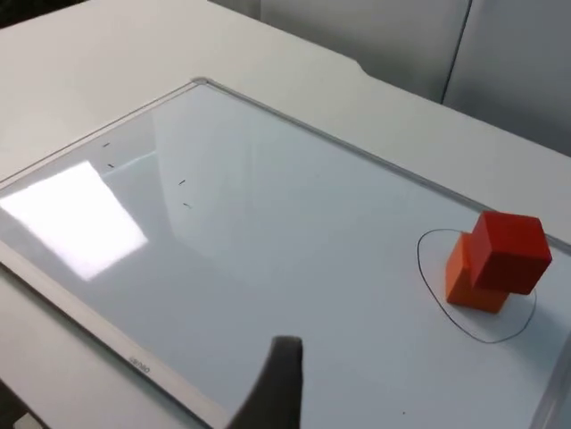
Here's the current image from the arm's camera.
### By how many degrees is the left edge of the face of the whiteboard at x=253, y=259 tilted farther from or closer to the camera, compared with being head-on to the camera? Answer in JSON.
{"direction": "closer", "degrees": 2}

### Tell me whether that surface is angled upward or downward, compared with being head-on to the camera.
up

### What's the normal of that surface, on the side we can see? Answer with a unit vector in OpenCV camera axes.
(0.07, -0.74, -0.67)

